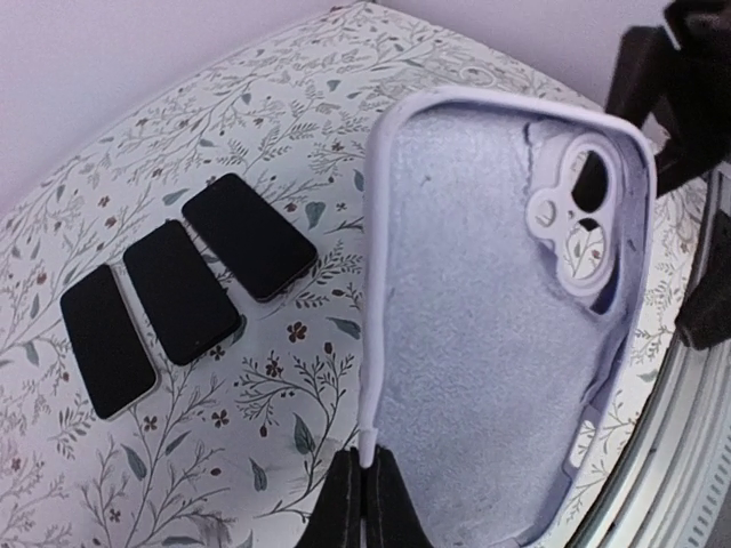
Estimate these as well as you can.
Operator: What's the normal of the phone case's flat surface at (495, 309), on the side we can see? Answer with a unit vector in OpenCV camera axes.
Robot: (0.14, 0.27, -0.95)
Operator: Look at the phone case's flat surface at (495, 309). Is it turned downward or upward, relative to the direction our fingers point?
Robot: up
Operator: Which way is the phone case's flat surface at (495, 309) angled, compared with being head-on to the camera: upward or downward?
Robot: down
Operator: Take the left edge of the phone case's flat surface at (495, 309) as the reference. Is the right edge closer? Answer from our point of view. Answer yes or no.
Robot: no
